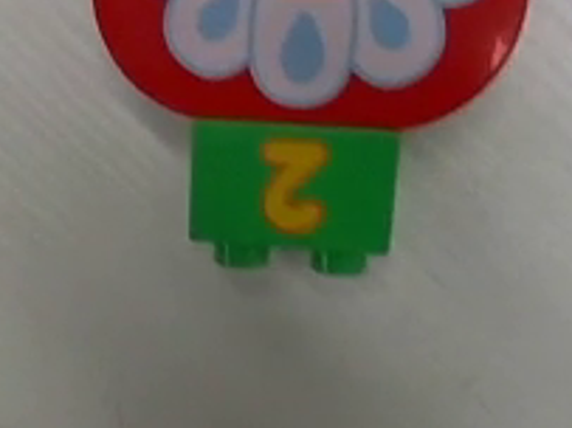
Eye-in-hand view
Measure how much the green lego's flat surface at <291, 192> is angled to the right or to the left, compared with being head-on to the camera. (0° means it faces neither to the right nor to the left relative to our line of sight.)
Left by 3°
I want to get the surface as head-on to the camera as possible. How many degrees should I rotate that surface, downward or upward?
Turn it up by 10°
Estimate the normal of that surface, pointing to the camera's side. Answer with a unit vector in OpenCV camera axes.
x=-0.06, y=0.19, z=-0.98
